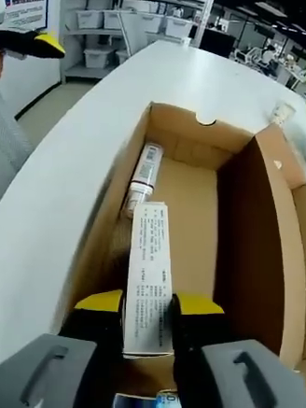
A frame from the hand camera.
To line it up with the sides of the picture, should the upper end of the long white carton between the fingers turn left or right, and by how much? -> Turn it left by 2 degrees
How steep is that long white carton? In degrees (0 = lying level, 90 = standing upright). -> 11 degrees
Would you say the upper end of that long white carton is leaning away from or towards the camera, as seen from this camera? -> Away
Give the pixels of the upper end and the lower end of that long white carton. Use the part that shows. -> (152, 202) and (146, 355)
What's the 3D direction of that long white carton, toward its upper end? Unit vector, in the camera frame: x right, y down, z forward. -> (0.02, -0.71, 0.71)
